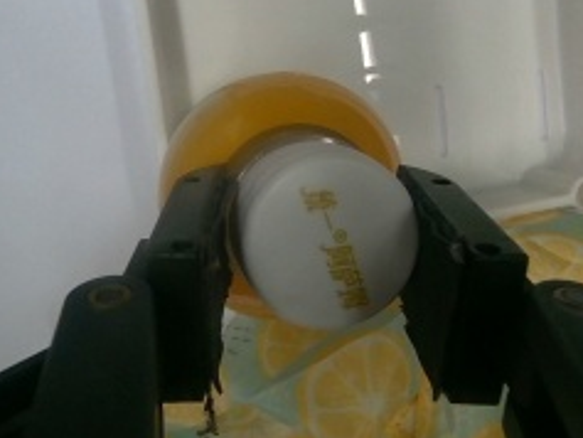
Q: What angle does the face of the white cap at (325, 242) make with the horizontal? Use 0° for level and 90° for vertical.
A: 6 degrees
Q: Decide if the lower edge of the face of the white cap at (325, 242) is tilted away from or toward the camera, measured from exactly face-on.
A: away
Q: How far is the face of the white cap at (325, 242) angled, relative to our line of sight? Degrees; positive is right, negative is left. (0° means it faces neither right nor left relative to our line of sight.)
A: 11
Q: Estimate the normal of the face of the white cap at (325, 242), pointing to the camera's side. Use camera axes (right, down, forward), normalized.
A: [0.13, 0.12, -0.98]
